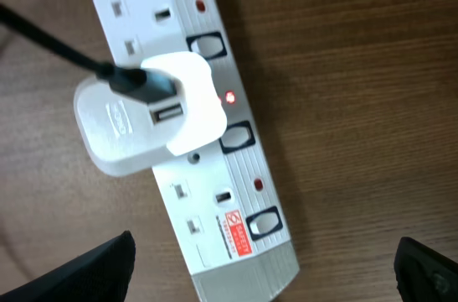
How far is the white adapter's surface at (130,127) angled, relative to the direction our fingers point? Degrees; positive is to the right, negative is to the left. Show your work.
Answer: Normal (right, down, forward): x=-0.13, y=0.13, z=-0.98
Fingers: x=0.13, y=-0.42, z=0.90
Result: 0
